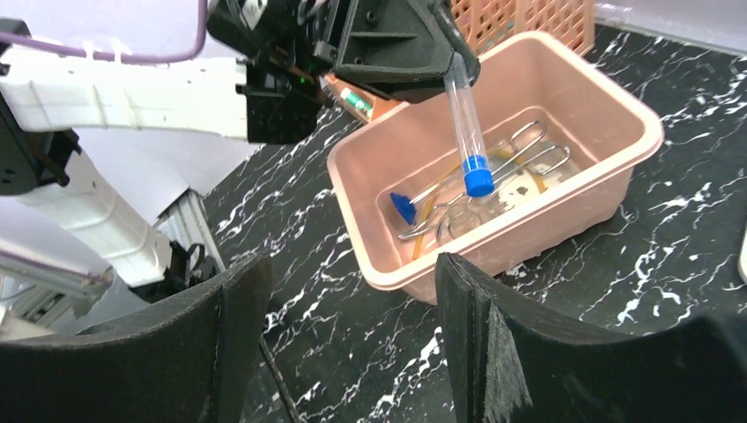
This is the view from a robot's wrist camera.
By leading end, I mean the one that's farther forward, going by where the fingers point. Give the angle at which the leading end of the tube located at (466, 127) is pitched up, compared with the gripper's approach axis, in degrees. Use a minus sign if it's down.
14
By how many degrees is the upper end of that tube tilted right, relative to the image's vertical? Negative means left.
-13
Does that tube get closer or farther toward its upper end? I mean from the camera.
farther
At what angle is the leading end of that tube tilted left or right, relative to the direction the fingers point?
3 degrees left
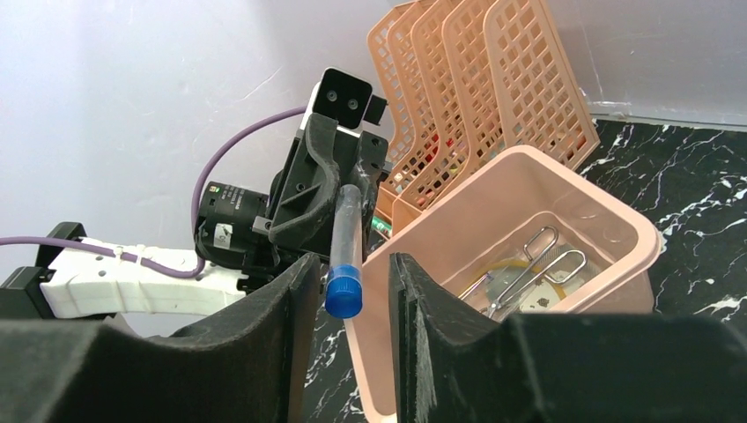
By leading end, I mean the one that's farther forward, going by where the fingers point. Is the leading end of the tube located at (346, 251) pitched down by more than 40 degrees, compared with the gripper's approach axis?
no
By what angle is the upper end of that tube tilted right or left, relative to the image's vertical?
3 degrees right
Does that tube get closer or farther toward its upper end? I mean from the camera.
farther
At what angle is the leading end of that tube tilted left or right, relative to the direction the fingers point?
1 degree left
